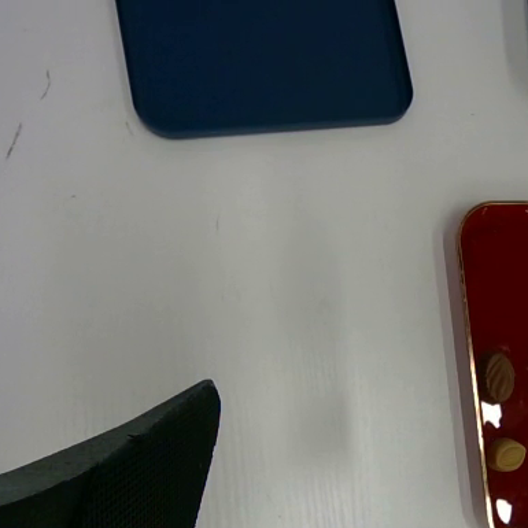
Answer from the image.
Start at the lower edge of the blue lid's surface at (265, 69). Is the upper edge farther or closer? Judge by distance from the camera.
Farther.
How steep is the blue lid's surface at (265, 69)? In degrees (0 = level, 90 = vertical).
2 degrees.
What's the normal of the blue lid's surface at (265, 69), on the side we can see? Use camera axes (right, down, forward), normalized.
(0.00, -0.27, -0.96)
